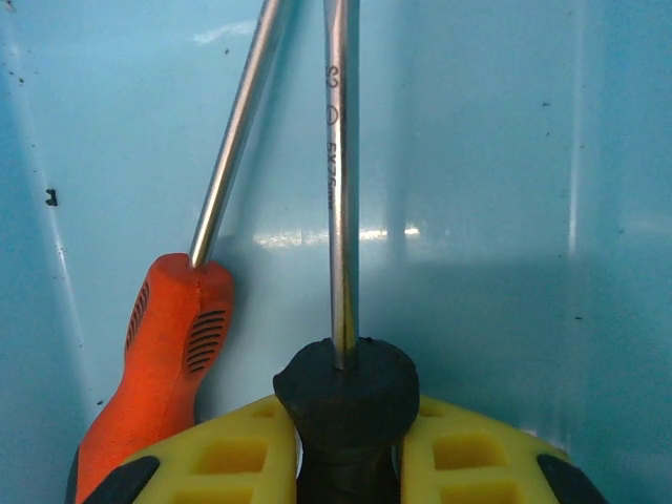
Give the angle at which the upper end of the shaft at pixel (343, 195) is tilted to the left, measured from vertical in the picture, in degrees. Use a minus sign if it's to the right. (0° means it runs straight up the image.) 1
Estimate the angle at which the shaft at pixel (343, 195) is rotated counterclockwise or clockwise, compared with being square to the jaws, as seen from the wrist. 1 degree counterclockwise
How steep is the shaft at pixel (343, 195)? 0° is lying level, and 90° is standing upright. 3 degrees
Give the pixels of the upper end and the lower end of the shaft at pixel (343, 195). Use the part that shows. (339, 0) and (347, 370)
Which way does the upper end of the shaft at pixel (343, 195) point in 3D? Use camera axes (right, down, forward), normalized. [-0.03, -0.98, -0.19]
